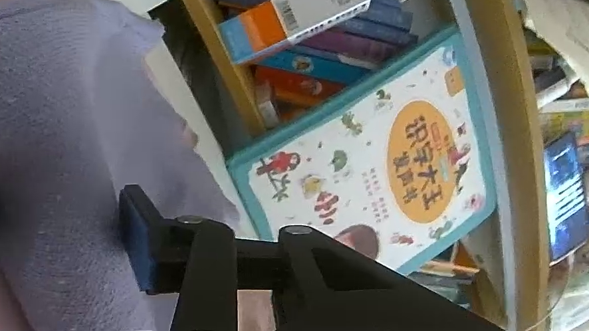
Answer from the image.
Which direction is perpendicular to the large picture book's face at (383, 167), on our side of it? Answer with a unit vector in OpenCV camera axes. [0.33, 0.34, -0.88]
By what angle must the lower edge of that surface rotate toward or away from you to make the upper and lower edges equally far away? turn it toward me by 23°
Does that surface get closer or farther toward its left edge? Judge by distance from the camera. closer
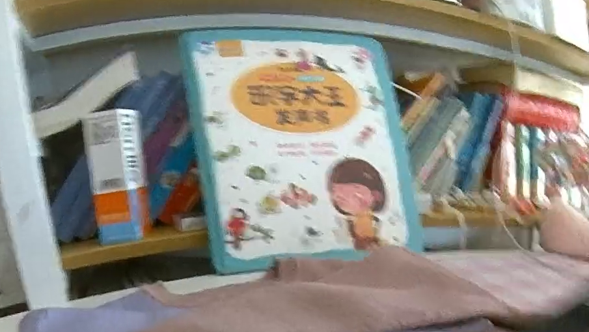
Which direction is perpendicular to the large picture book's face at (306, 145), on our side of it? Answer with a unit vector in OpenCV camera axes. [0.32, -0.27, -0.91]
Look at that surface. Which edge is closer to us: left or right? the left edge
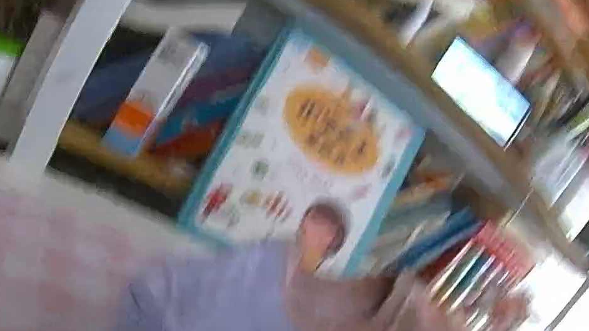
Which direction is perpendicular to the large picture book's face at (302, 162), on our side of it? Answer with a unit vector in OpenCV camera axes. [0.46, 0.06, -0.88]
